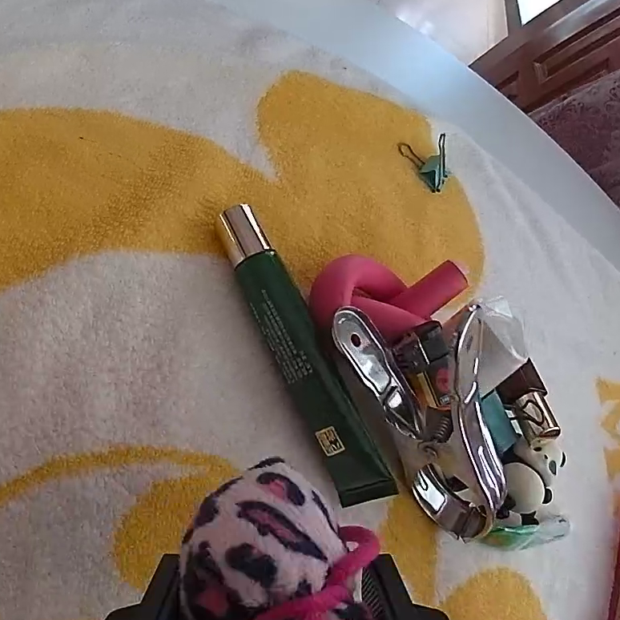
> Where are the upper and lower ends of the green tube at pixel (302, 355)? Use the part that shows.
(227, 209) and (373, 505)
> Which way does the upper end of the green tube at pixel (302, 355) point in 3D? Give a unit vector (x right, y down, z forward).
[-0.44, -0.89, 0.14]
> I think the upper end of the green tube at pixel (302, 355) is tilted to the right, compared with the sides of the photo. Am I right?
No
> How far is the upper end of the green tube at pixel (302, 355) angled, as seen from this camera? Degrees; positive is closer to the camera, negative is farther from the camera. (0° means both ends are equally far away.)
-4
